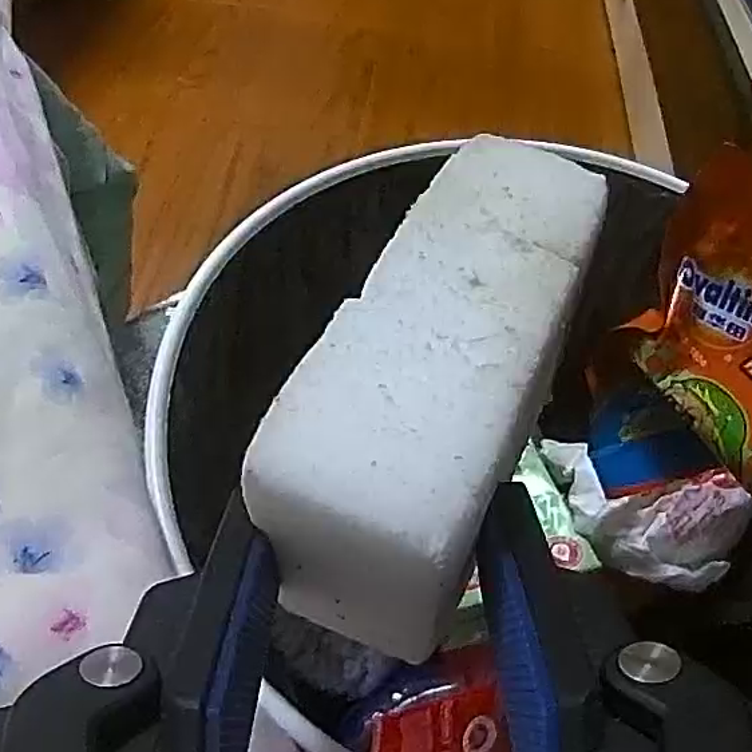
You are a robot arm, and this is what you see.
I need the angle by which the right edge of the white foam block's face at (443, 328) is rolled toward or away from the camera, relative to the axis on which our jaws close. Away by 2 degrees.
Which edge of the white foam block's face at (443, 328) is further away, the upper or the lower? Upper.
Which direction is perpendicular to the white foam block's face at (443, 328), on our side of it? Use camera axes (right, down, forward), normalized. (0.04, -0.59, -0.80)
